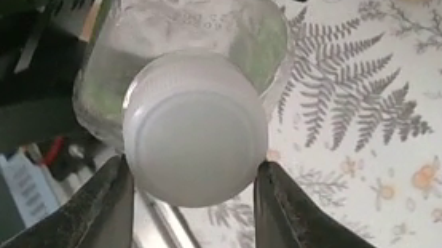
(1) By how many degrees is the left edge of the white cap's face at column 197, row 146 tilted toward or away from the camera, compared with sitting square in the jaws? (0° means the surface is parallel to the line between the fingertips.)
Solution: toward the camera by 5°
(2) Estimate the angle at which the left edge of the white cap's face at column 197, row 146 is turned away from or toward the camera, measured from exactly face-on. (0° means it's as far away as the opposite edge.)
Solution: toward the camera by 5°
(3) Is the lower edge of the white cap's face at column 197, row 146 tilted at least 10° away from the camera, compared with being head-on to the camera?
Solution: yes
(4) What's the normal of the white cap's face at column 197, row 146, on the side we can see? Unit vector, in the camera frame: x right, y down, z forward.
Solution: [0.12, 0.35, -0.93]
